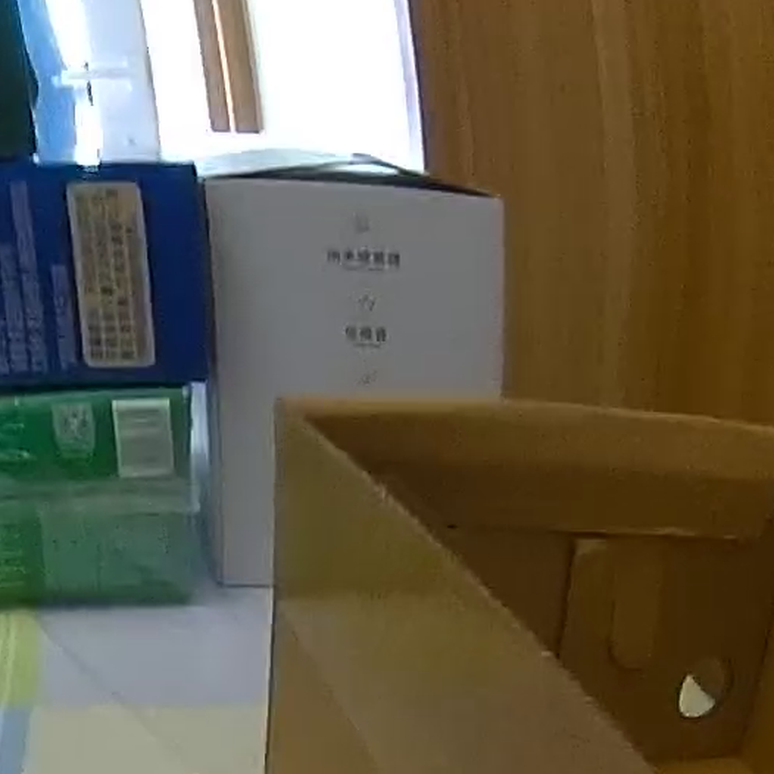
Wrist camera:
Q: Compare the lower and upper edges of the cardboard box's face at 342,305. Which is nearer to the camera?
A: The upper edge
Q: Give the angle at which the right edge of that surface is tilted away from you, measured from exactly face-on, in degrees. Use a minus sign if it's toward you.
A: 18
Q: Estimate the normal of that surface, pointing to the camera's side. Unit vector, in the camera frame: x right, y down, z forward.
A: x=0.33, y=0.23, z=-0.91
